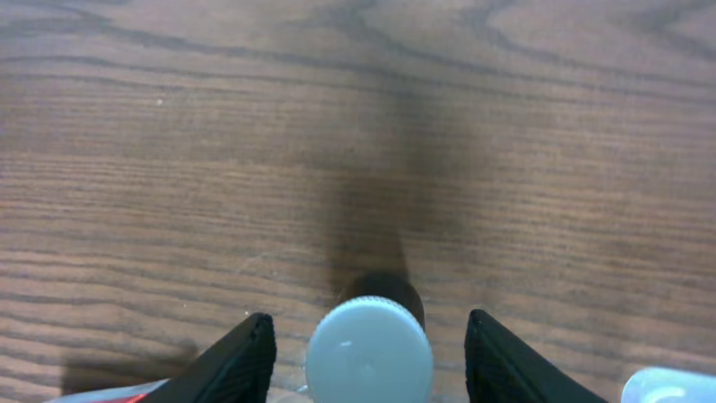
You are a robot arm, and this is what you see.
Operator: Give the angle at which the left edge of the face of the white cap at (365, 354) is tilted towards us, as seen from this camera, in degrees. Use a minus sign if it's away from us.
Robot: -1
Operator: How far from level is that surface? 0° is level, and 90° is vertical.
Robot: 9°
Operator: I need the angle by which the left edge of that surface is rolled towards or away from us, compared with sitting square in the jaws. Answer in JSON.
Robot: {"direction": "away", "degrees": 2}
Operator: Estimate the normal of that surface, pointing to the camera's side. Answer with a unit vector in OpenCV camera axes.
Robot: [-0.04, -0.13, -0.99]
